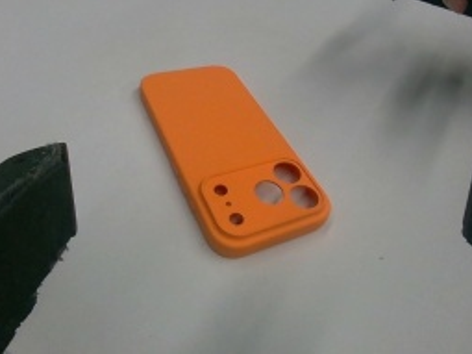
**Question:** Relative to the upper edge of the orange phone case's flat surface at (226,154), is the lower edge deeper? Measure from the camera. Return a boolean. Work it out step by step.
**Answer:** Normal (right, down, forward): x=0.15, y=-0.67, z=-0.73
Result: false

